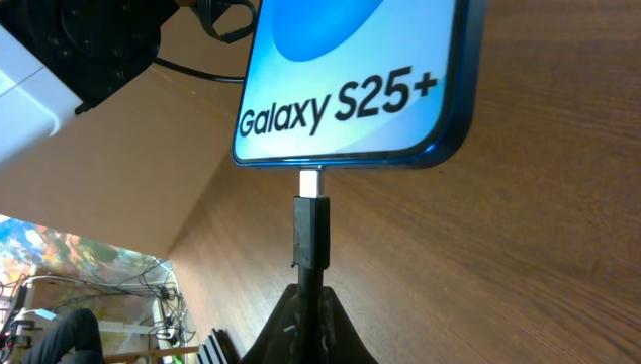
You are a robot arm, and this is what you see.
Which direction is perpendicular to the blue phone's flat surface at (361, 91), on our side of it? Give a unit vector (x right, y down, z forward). (-0.64, -0.26, -0.73)
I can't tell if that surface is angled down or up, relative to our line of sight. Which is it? Up.
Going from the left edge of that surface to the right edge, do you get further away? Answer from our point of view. No.
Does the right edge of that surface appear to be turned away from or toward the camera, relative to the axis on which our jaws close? Toward.
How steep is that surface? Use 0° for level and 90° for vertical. 9°.
